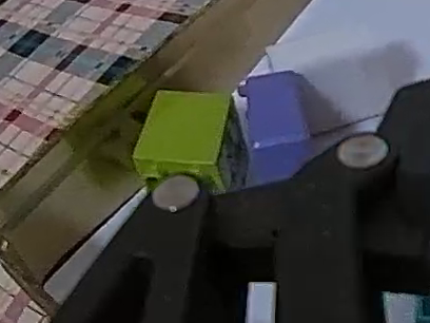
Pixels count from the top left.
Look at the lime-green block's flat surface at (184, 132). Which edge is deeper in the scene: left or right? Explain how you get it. Normal (right, down, forward): x=-0.24, y=-0.70, z=-0.67
Result: left
